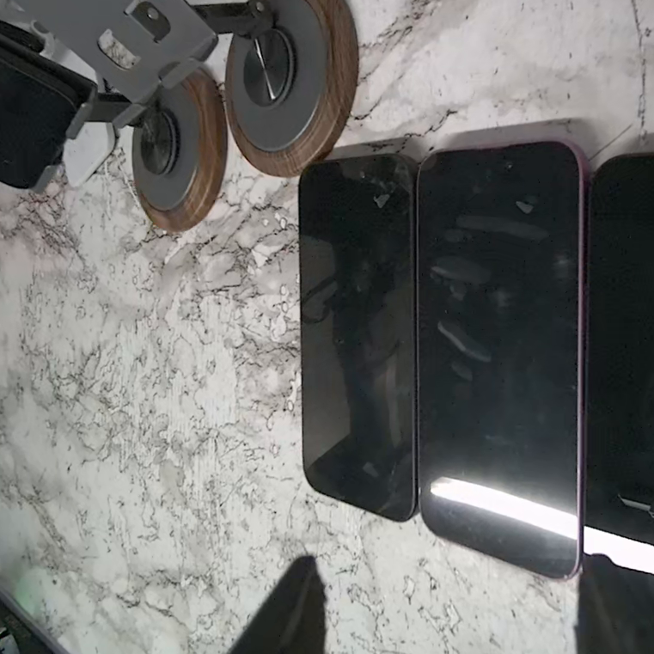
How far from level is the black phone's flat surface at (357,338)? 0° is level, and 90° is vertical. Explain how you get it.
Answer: Normal (right, down, forward): x=-0.73, y=0.11, z=-0.67
Up: x=-0.73, y=0.09, z=-0.68
Result: 1°
